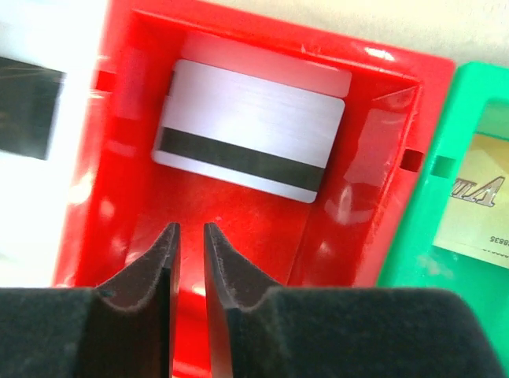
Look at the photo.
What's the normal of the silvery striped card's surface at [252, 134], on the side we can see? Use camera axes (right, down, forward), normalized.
[0.06, 0.15, -0.99]
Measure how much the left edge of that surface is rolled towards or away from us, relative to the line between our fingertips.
away from us by 6 degrees
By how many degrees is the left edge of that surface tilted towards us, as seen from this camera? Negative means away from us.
3
